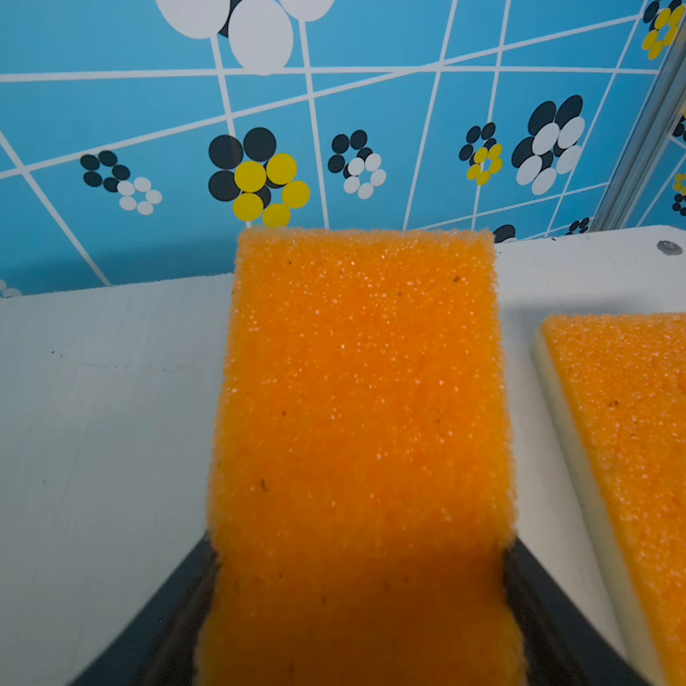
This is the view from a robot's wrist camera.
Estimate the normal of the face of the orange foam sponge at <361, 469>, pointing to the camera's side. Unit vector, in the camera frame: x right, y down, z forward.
[-0.02, -0.29, -0.96]

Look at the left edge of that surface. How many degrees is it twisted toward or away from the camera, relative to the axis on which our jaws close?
0 degrees

